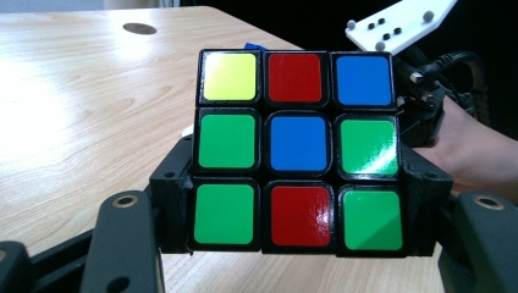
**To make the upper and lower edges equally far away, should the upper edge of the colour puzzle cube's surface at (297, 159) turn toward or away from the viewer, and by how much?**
Turn it 10° toward the viewer.

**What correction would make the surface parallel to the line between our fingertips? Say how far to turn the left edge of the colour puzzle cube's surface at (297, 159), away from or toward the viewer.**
Turn it 2° toward the viewer.

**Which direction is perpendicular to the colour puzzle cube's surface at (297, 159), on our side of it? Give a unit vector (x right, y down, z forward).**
[-0.04, -0.23, -0.97]

